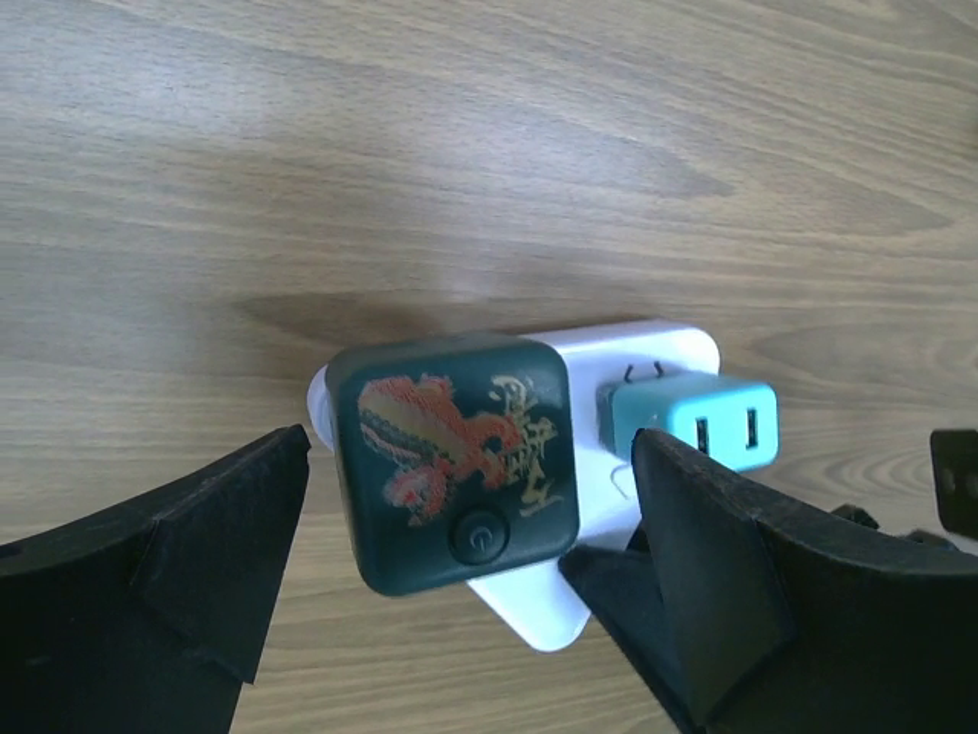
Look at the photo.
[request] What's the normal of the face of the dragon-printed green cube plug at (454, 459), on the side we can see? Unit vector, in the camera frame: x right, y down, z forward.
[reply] [0.34, 0.09, -0.93]
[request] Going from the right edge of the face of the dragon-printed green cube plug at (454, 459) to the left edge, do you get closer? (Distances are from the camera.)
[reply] yes
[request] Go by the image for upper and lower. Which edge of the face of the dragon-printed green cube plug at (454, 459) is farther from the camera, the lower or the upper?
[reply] the lower edge
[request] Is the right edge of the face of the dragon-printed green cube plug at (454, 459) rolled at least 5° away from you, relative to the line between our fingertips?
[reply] yes
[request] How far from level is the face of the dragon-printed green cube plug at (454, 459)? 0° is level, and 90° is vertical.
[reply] 13°
